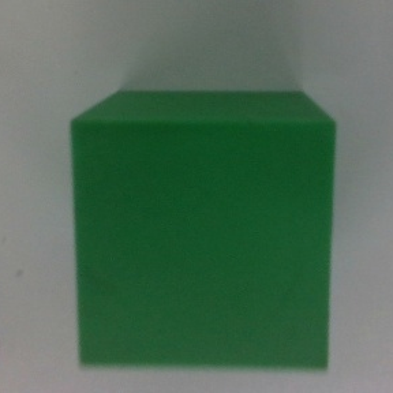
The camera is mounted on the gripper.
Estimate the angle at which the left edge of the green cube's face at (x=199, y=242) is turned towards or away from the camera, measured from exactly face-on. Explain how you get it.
Normal (right, down, forward): (-0.02, 0.24, -0.97)
Result: Away from the camera by 1 deg.
